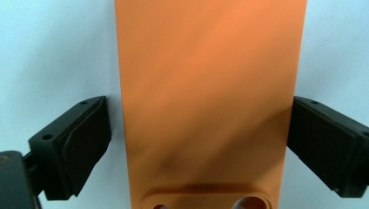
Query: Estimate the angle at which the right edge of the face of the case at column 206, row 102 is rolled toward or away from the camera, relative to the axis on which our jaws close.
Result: 1 degree away from the camera
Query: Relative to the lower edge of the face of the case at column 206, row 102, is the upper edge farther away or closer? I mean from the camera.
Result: closer
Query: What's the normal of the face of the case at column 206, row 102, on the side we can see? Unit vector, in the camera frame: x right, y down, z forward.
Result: [0.01, 0.25, -0.97]
